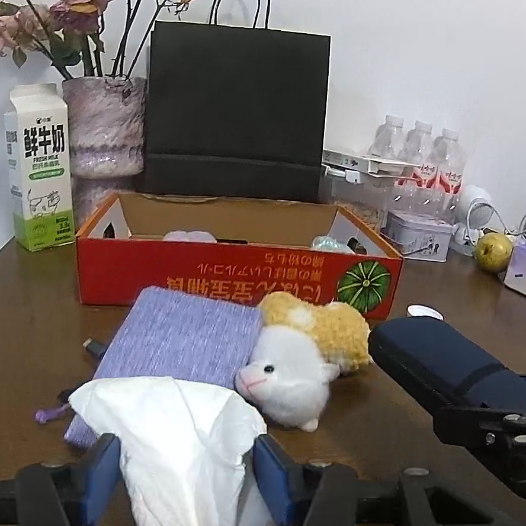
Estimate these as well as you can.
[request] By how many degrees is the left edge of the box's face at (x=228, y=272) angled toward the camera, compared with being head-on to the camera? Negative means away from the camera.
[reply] 4
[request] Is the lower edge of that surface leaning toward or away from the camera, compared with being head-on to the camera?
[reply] Away.
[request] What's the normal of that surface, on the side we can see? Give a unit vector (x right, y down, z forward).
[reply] [0.13, 0.38, -0.91]
